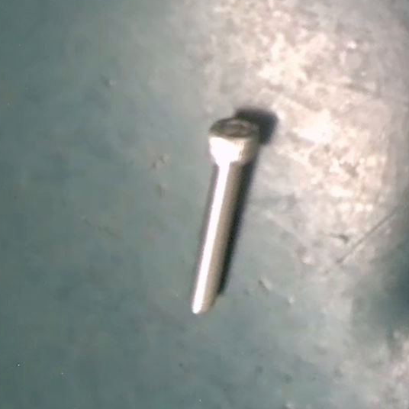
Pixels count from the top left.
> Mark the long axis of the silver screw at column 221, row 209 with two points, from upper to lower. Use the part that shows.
column 240, row 118 and column 199, row 314
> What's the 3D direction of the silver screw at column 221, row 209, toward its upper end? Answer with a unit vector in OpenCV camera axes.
x=0.10, y=-0.80, z=-0.59
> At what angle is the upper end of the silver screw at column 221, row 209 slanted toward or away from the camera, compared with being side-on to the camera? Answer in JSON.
{"direction": "toward", "degrees": 37}
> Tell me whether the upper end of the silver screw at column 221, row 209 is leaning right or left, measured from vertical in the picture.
Right.
